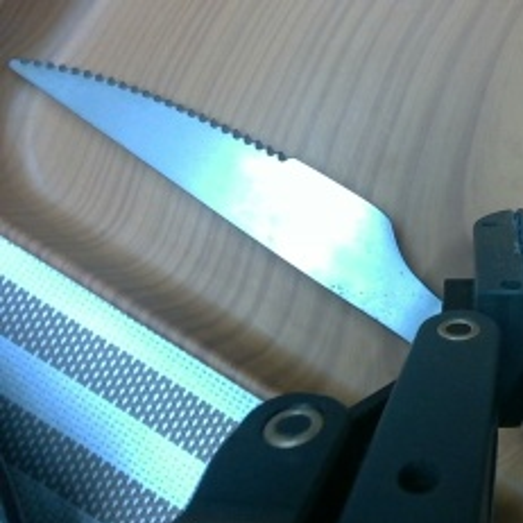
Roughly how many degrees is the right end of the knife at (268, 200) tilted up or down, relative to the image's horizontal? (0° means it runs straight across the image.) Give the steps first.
Ends: right (438, 311); left (26, 43)
Result: 33 deg down.
